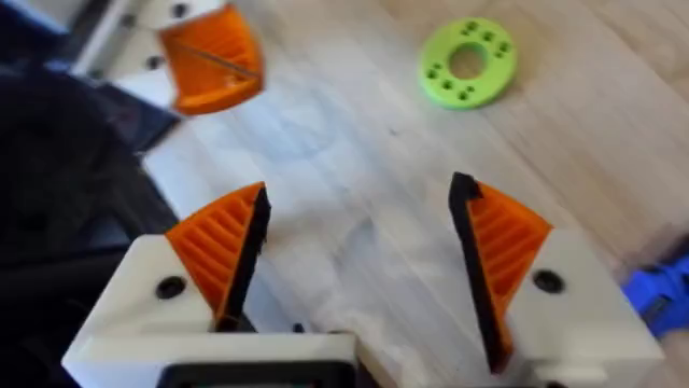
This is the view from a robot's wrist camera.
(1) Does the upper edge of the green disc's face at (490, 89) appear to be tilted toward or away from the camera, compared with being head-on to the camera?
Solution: Away from the camera.
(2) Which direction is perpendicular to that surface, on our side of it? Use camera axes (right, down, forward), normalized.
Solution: [-0.22, -0.11, -0.97]
